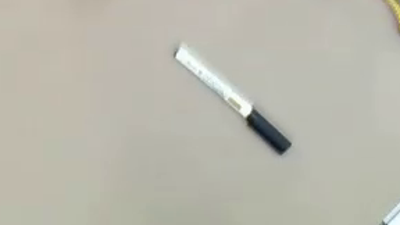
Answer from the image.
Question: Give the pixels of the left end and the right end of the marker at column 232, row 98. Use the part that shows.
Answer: column 177, row 49 and column 286, row 149

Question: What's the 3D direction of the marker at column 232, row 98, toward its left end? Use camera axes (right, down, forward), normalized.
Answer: x=-0.74, y=-0.67, z=0.02

